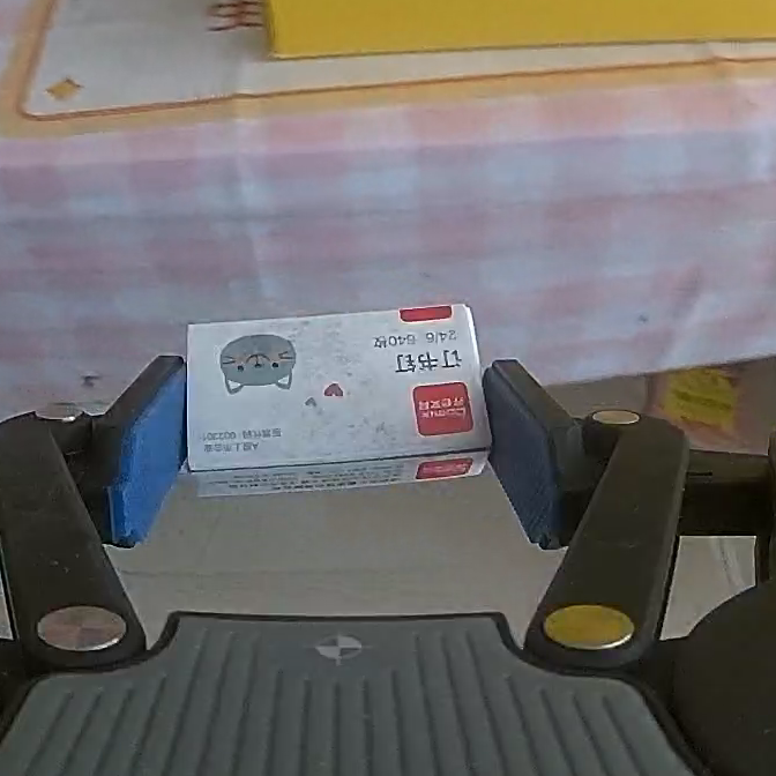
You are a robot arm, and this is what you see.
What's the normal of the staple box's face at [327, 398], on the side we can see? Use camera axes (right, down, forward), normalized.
x=0.05, y=-0.50, z=-0.86
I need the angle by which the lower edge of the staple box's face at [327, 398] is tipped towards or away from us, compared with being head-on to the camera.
29° towards
